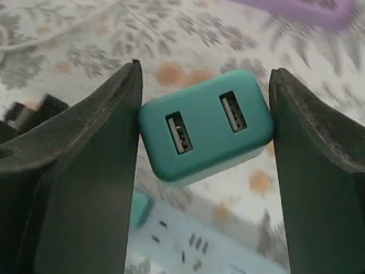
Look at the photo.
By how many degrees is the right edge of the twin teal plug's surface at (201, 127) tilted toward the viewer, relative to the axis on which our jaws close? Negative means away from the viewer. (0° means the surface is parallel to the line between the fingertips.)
0

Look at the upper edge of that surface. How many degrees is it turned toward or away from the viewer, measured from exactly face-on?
4 degrees toward the viewer.

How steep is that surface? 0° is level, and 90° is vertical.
29 degrees.

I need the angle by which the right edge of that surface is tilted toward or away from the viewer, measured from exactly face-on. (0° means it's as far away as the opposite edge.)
2 degrees toward the viewer.

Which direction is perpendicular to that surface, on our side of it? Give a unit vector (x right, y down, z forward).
x=-0.07, y=0.08, z=-0.99

